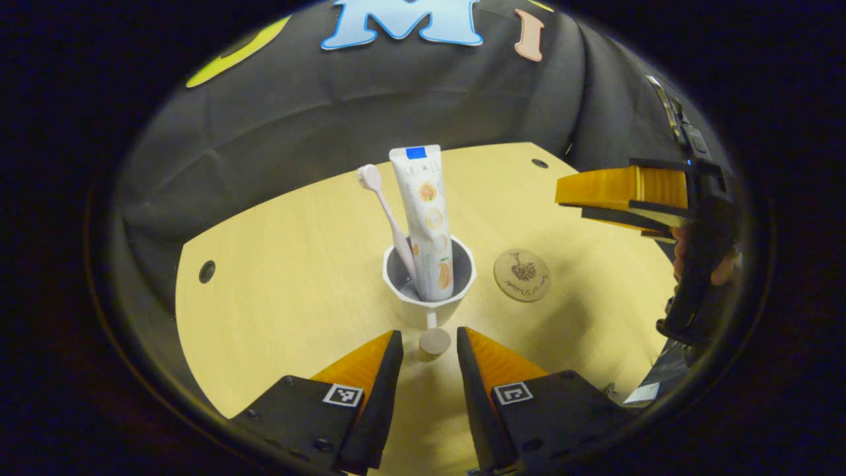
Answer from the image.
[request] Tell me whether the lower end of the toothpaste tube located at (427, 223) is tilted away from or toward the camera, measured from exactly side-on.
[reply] away from the camera
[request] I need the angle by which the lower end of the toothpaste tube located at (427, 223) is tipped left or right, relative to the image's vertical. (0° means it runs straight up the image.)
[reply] 9 degrees right
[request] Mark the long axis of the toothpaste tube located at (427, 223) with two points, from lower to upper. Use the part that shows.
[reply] (440, 300) and (414, 145)
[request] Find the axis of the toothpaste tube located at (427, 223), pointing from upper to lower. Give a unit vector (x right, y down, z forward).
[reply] x=0.14, y=0.93, z=0.32
